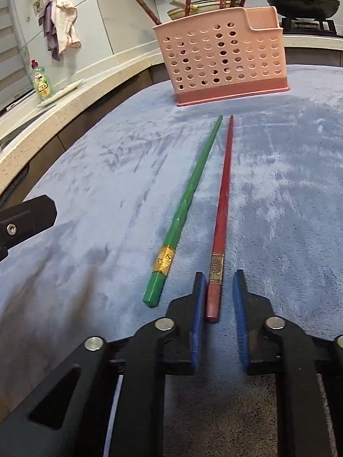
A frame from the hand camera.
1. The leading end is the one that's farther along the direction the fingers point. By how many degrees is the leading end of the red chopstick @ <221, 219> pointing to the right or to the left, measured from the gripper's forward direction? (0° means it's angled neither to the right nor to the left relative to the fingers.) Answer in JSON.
{"direction": "right", "degrees": 5}
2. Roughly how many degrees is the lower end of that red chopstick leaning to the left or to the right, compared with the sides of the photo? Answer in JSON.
{"direction": "left", "degrees": 6}
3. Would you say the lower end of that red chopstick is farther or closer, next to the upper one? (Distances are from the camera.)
closer
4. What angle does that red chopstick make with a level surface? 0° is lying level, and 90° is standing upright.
1 degree
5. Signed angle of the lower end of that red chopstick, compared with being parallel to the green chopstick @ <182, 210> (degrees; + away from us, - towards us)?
-2
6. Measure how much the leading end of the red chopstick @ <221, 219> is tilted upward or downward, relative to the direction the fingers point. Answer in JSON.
{"direction": "up", "degrees": 34}
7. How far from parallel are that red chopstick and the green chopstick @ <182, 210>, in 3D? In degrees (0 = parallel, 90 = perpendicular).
5 degrees
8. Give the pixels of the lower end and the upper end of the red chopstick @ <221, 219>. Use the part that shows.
<211, 322> and <232, 115>
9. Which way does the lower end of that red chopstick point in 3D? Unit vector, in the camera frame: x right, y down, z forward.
(-0.21, 0.77, -0.61)
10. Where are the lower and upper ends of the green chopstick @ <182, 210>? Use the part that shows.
<149, 306> and <221, 115>
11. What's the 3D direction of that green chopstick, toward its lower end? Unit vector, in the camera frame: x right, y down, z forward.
(-0.30, 0.77, -0.56)
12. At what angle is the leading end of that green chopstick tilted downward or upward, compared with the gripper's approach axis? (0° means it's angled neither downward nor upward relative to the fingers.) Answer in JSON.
{"direction": "up", "degrees": 35}
